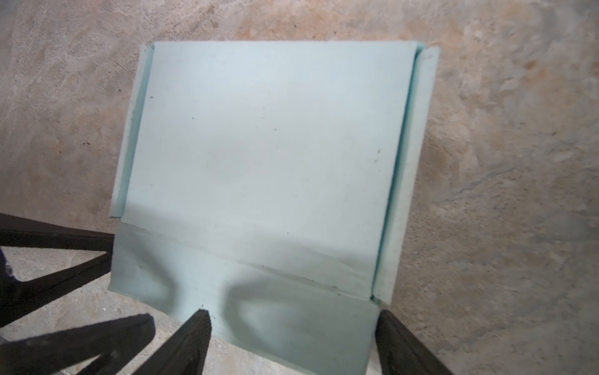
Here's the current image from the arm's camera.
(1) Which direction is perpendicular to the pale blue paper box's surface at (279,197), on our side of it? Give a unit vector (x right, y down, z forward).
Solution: [-0.23, -0.13, -0.97]
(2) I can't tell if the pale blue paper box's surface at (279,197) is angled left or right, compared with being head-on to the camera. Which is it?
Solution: Left
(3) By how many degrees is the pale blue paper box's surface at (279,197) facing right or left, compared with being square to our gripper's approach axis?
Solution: Left by 19°
